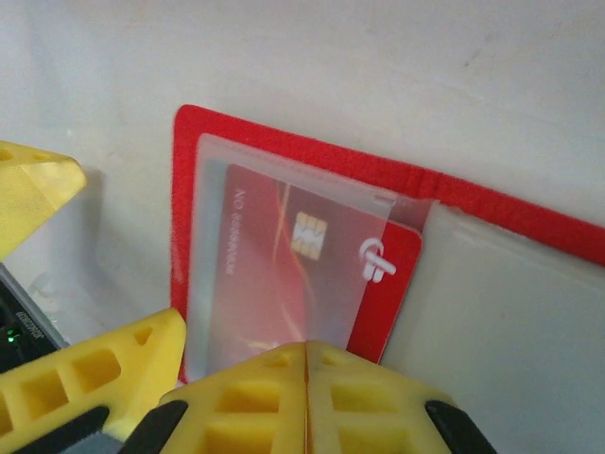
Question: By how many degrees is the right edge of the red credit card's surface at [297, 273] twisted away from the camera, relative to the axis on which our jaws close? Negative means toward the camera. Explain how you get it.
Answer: Normal (right, down, forward): (-0.50, 0.28, -0.82)
Line between the fingertips: (1.00, 0.01, 0.00)
Result: -29

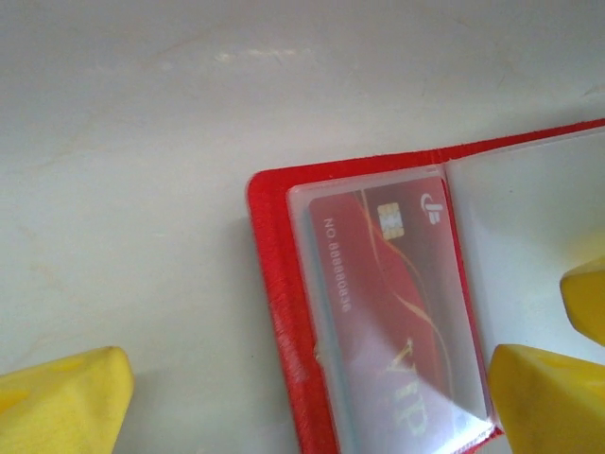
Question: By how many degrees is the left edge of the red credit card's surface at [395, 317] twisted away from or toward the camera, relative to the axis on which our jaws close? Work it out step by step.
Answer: Normal (right, down, forward): (0.40, -0.08, -0.91)
Line between the fingertips: (1.00, -0.02, -0.02)
Result: 25 deg toward the camera

